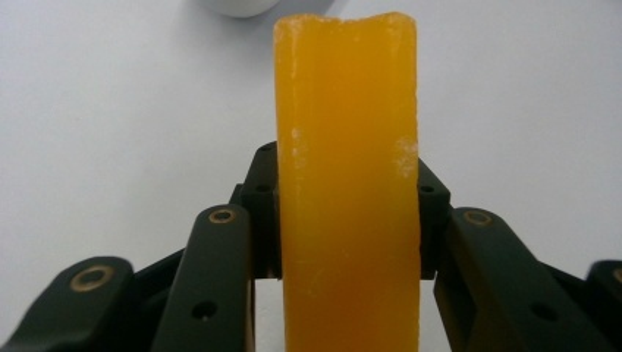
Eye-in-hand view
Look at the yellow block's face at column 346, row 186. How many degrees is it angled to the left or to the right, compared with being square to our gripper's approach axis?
to the right by 2°

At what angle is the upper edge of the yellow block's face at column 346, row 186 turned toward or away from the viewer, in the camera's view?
toward the viewer by 6°

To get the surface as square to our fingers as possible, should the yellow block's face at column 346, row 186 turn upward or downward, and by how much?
turn it downward by 14°

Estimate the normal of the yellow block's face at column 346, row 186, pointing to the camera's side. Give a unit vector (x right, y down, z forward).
[0.04, 0.06, -1.00]

